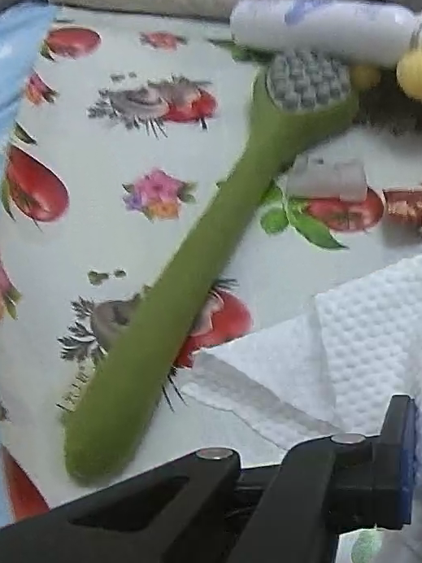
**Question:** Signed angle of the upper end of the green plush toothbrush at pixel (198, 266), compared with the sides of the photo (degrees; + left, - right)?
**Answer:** -32

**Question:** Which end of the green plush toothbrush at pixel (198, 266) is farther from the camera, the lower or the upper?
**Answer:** the upper end

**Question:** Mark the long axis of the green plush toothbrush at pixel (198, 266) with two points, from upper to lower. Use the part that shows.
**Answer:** (338, 60) and (79, 482)

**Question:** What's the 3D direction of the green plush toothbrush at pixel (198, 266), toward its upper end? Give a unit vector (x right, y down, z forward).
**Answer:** [0.39, -0.67, 0.63]

